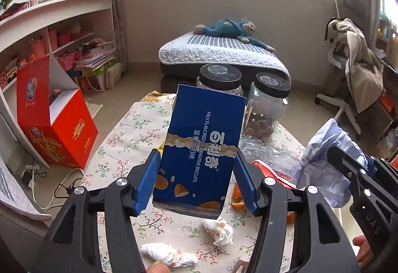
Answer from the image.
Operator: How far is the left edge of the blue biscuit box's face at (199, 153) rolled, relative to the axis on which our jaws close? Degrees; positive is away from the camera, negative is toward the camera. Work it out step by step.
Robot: Normal (right, down, forward): [-0.02, -0.05, -1.00]
Line between the fingertips: [1.00, 0.00, 0.03]
Result: 3
